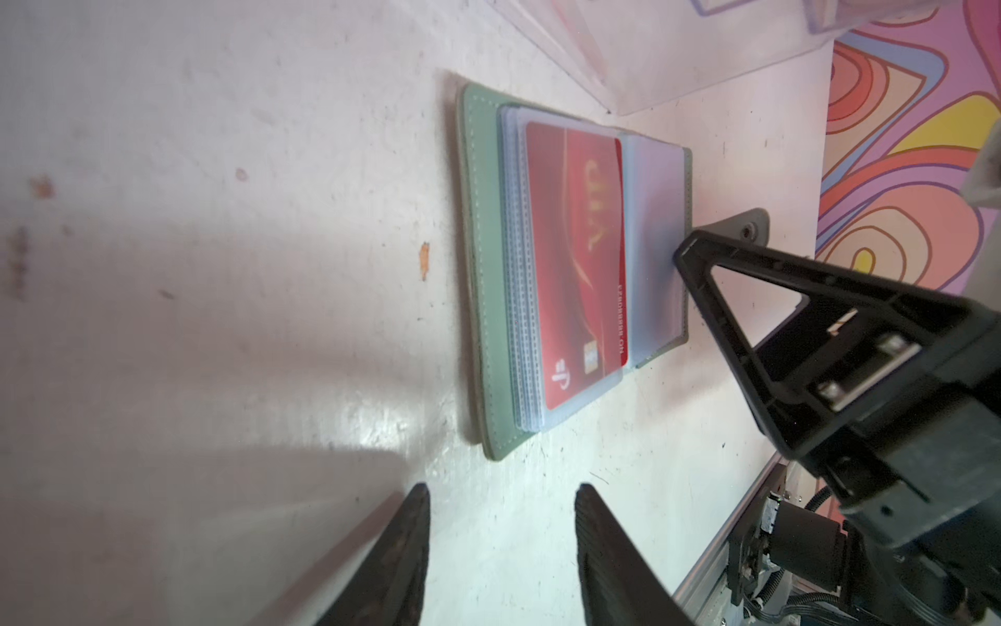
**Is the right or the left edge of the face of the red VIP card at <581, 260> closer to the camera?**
The left edge.

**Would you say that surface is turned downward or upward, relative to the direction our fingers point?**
Upward.

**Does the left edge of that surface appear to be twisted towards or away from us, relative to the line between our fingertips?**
Towards us.

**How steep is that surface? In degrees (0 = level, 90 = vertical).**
0°.

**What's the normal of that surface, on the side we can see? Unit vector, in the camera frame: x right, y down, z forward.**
x=0.65, y=0.09, z=-0.75

